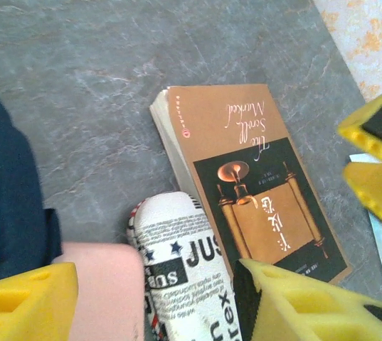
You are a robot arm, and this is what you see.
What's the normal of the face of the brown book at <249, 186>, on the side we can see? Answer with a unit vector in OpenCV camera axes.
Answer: [0.56, -0.28, -0.78]
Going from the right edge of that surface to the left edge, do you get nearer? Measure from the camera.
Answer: yes
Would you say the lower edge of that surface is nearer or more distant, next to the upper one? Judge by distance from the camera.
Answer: nearer
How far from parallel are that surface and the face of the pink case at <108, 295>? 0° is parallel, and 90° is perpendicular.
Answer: 4 deg
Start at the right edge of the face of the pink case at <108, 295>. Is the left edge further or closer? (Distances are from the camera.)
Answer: closer
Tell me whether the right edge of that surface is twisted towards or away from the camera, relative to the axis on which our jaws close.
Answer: away
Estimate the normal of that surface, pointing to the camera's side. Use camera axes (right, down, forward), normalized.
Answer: [0.51, -0.31, -0.80]
